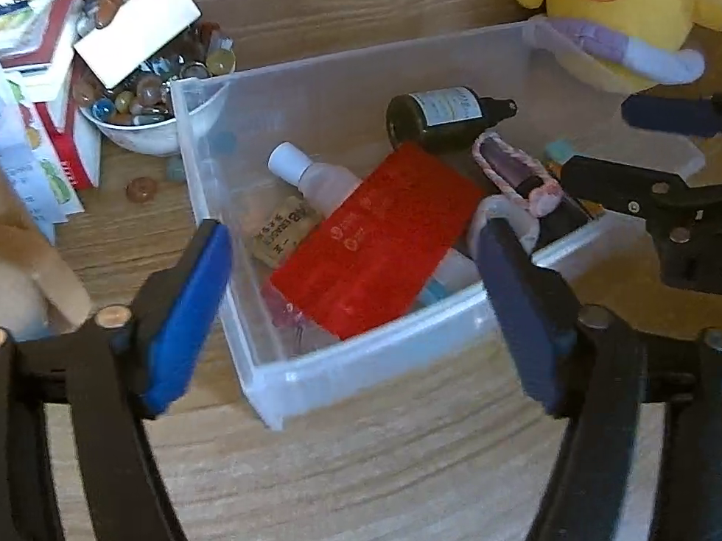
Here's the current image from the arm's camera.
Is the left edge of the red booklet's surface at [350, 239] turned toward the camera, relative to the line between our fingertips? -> Yes
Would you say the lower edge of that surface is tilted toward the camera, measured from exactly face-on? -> Yes
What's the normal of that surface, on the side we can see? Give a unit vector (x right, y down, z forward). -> (0.32, -0.45, -0.83)
